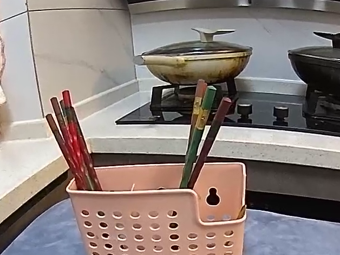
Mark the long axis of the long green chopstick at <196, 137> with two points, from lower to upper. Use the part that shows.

<181, 188> and <212, 85>

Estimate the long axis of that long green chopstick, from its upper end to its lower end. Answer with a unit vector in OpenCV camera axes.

[-0.22, 0.90, 0.37]

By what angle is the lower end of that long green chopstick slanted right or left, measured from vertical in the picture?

left by 16°

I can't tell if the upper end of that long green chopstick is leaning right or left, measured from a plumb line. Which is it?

right

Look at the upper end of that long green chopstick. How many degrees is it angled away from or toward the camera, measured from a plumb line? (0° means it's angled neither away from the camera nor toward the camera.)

toward by 5°

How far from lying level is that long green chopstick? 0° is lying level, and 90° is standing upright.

72°

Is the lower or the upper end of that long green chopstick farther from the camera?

lower

